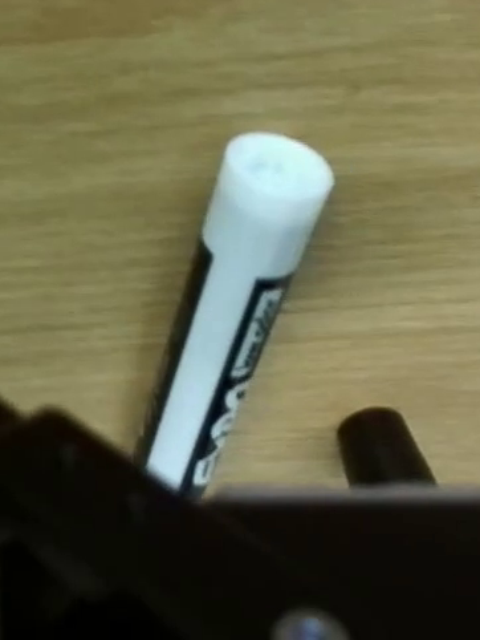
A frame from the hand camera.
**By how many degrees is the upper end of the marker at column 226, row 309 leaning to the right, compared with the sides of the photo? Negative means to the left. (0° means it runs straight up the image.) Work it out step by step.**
Ends: upper column 287, row 137; lower column 164, row 486
Result: 19

